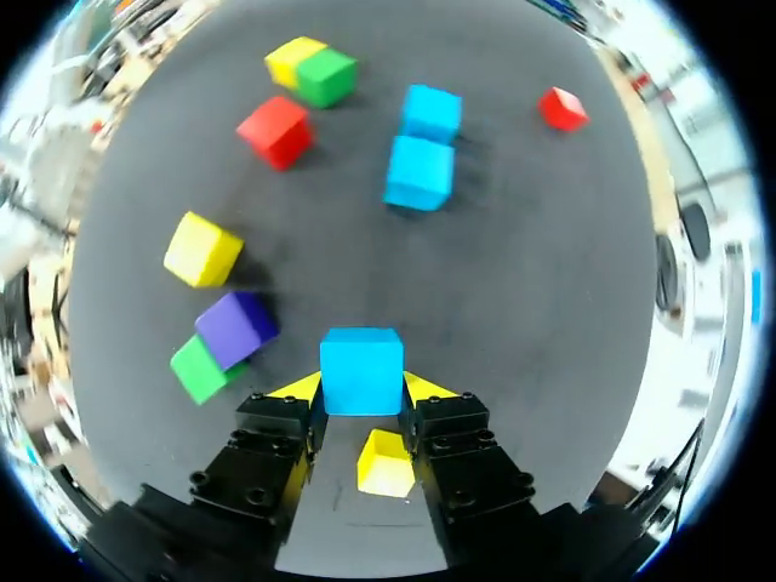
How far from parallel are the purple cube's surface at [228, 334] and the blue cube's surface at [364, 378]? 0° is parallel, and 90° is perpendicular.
5°
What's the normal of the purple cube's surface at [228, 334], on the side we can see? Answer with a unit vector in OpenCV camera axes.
[0.12, -0.02, -0.99]
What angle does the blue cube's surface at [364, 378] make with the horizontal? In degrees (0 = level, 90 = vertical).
4°
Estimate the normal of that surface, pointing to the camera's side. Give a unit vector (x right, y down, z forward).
[0.08, 0.06, -0.99]
